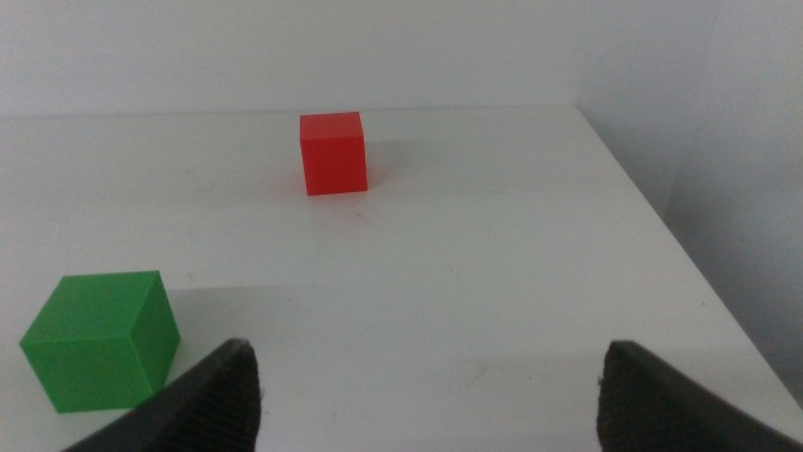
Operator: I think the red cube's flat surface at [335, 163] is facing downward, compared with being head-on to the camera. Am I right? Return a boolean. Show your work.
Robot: Normal (right, down, forward): x=0.15, y=0.58, z=-0.80
Result: true
